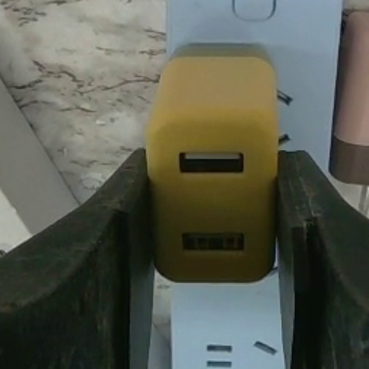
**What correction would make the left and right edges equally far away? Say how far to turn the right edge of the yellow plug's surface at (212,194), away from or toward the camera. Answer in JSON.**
{"turn": "away", "degrees": 1}

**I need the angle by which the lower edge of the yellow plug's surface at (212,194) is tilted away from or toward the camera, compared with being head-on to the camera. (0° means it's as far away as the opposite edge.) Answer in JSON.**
{"direction": "away", "degrees": 26}

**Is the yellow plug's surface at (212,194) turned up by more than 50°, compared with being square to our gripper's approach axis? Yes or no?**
no

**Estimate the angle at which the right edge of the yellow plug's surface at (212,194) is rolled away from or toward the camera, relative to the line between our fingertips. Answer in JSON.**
{"direction": "away", "degrees": 1}

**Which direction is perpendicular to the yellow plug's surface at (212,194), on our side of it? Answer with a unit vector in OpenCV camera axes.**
(-0.06, 0.43, -0.90)

